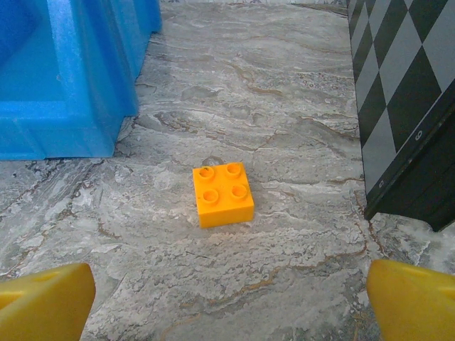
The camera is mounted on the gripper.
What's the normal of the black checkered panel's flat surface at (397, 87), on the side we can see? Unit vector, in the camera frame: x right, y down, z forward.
(-0.98, -0.18, 0.13)

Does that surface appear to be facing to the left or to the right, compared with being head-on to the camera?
Left

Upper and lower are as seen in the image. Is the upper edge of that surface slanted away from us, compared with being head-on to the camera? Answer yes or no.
Yes

